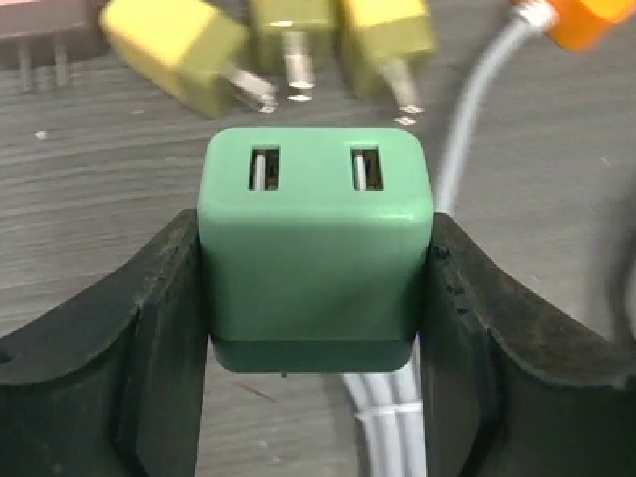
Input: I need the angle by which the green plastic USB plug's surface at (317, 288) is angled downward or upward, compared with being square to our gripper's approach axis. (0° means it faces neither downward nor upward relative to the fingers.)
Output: Up by 18°.
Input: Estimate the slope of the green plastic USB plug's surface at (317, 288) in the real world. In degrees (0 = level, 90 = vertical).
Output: 47°.
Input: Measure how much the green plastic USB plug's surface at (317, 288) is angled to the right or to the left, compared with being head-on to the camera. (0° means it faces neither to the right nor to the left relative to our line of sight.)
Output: 0°.
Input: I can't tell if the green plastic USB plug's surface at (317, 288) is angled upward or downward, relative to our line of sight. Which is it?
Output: Down.
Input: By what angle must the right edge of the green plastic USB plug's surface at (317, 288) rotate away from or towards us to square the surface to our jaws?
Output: 0°.
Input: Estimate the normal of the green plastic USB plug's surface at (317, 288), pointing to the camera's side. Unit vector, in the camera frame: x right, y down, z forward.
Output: [0.00, 0.63, -0.78]
